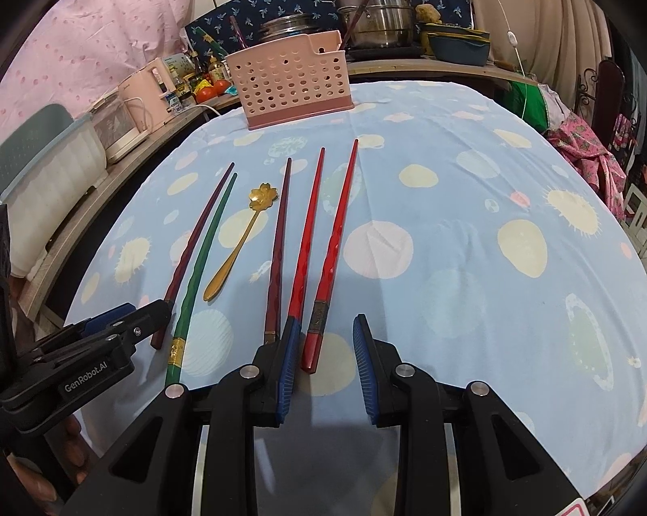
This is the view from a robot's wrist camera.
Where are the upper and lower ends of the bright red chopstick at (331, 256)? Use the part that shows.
(356, 139) and (306, 372)
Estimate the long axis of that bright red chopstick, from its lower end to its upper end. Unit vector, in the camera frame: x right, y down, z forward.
x=0.19, y=-0.78, z=0.60
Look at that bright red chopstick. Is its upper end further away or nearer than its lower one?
Further away
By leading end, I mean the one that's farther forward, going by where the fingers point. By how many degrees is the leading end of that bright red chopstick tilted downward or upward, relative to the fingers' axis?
Up by 38 deg
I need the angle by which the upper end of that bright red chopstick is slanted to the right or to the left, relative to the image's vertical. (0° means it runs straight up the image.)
Right by 12 deg
